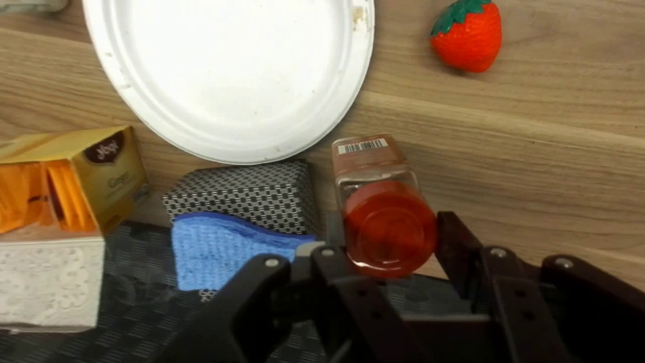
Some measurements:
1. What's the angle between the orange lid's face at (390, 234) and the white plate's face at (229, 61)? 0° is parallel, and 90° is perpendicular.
16°.
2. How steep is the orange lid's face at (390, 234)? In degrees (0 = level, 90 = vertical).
17°.
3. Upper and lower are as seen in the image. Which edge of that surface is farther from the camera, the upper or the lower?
Lower.
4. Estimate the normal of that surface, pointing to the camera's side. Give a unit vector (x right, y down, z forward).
(-0.01, 0.17, -0.99)
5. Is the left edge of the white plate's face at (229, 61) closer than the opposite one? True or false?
False.
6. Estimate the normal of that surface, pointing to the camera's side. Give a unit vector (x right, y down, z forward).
(-0.11, 0.41, -0.90)
